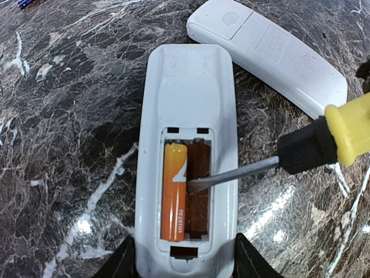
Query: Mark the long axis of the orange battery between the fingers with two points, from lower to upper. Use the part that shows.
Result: (172, 241) and (175, 143)
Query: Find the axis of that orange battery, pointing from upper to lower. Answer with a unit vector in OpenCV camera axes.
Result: x=-0.03, y=0.98, z=-0.21
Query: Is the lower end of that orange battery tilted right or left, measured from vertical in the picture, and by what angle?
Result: 2° left
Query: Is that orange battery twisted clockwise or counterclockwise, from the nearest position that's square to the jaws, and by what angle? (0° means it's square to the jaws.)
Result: 3° clockwise
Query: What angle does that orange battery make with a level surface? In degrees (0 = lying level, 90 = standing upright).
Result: 3°
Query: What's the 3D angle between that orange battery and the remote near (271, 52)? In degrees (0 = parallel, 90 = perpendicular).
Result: 56°
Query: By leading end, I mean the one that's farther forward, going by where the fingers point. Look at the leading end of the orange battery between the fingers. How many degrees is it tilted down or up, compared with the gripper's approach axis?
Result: 54° up
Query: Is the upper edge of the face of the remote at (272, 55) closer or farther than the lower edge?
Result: Farther
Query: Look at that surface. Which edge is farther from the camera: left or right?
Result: The right edge
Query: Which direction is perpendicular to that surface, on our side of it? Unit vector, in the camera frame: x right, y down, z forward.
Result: x=0.07, y=-0.25, z=-0.97
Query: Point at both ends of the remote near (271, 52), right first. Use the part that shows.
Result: (339, 110) and (194, 6)
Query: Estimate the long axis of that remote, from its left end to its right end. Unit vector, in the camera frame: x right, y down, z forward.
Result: x=0.81, y=0.58, z=-0.08
